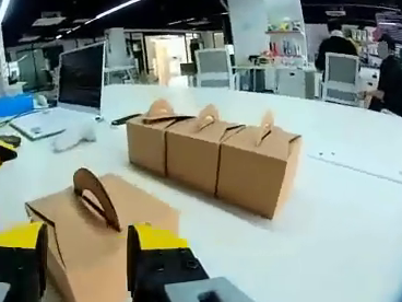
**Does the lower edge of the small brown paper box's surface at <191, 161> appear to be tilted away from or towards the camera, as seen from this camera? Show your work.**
Normal (right, down, forward): [-0.55, 0.33, -0.77]
Result: away

